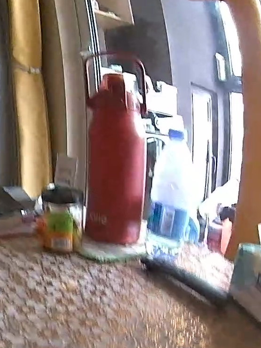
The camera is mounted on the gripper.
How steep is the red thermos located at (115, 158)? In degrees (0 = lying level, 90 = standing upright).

84°

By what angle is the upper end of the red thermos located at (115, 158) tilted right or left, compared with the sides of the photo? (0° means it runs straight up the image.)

left by 1°

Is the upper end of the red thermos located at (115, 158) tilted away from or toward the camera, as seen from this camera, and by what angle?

0°

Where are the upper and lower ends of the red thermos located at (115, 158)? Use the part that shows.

(110, 72) and (112, 244)

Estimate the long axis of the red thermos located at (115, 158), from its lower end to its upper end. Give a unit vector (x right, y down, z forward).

[0.06, -1.00, -0.04]

